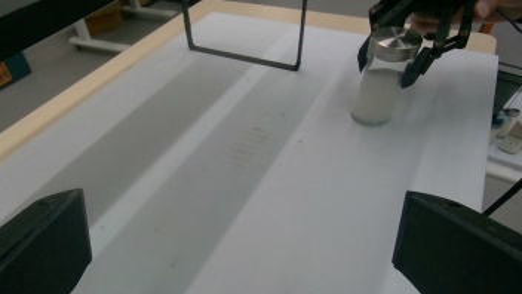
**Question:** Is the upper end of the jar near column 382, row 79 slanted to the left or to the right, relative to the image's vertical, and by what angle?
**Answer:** to the right by 18 deg

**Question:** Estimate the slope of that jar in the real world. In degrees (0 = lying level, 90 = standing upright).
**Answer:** 86 deg

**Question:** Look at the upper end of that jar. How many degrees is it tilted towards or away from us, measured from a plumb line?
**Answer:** away from us by 4 deg

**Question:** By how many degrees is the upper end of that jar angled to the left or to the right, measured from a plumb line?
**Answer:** 0 deg

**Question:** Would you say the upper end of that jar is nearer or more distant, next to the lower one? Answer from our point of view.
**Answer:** nearer

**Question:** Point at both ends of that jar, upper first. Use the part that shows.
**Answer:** column 400, row 27 and column 367, row 125

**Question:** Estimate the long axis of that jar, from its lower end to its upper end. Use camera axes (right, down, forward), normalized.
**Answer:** x=0.05, y=-0.78, z=-0.62

